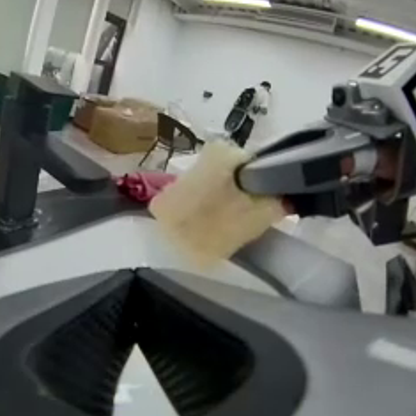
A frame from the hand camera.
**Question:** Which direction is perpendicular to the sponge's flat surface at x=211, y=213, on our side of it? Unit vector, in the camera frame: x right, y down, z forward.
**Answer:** x=0.08, y=0.27, z=-0.96

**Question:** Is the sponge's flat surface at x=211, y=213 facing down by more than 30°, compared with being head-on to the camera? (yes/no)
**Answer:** no

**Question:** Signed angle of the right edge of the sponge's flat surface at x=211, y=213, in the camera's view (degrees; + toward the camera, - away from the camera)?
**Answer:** -6

